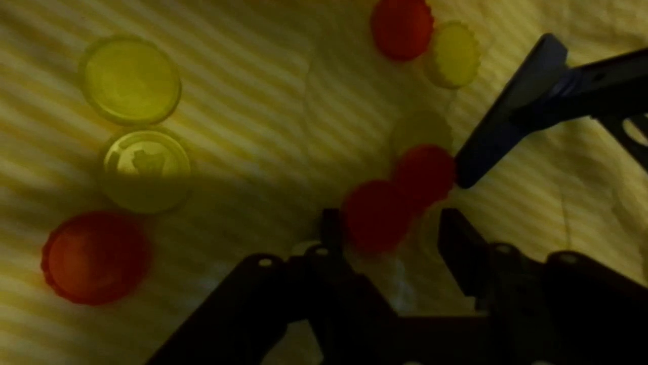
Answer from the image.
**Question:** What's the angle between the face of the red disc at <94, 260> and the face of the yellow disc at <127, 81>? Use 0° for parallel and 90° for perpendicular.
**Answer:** 6°

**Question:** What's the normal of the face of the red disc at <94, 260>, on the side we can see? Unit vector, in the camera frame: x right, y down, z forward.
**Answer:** [0.28, -0.02, -0.96]

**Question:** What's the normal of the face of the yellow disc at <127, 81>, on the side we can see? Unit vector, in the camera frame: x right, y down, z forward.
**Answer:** [0.38, -0.01, -0.93]

